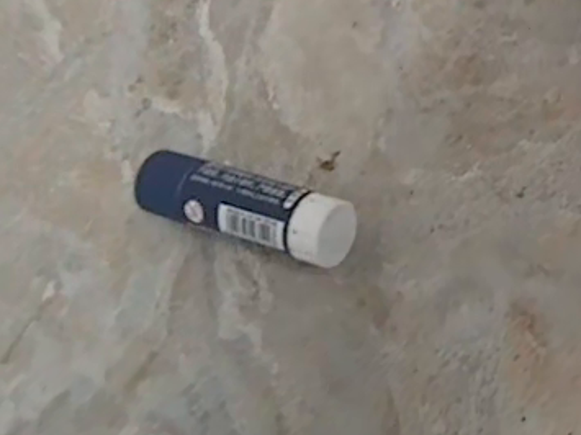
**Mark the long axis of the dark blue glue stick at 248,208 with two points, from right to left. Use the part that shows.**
353,241 and 138,174

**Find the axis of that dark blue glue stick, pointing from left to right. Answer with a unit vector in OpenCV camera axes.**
x=0.77, y=0.26, z=-0.58

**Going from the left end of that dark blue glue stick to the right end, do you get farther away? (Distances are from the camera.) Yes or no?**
no

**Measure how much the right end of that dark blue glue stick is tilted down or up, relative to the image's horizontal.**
down by 18°

